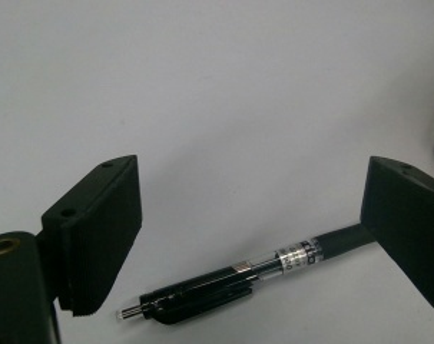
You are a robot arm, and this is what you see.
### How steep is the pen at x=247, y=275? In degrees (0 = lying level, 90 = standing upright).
1 deg.

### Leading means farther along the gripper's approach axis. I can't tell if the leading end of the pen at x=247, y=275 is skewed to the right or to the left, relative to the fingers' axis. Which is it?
To the right.

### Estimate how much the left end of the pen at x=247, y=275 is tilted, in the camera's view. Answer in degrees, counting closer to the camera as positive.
8

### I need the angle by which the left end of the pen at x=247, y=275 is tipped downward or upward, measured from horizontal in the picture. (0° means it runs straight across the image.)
21 deg downward.

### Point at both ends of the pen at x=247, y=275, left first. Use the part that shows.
x=119, y=323 and x=368, y=229

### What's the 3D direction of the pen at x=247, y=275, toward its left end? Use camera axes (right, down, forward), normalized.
[-0.95, 0.30, -0.13]

